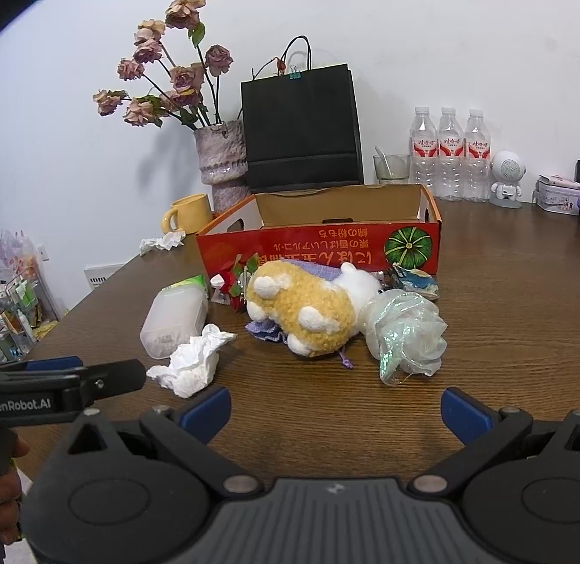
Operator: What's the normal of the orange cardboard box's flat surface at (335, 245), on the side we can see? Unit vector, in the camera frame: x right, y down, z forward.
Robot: (-0.26, 0.52, -0.81)
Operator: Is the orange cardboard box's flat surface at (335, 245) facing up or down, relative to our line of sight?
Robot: down
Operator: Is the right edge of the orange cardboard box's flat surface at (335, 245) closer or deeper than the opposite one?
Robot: closer
